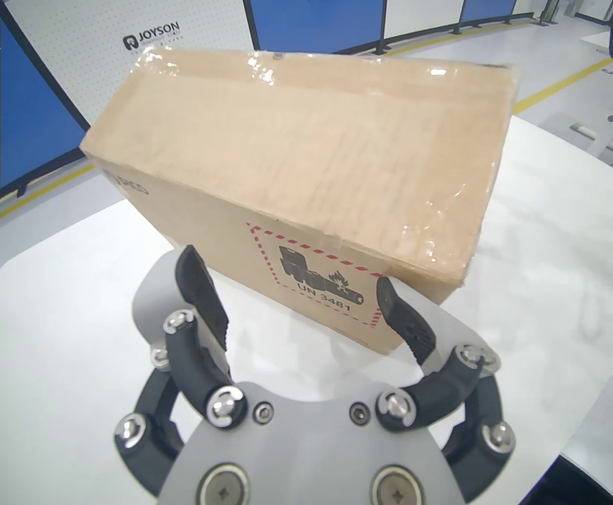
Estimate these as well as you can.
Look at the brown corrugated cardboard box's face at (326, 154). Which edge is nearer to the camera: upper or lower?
Lower.
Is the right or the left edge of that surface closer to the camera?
Right.
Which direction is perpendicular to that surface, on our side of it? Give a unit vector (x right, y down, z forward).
[-0.23, -0.24, -0.94]
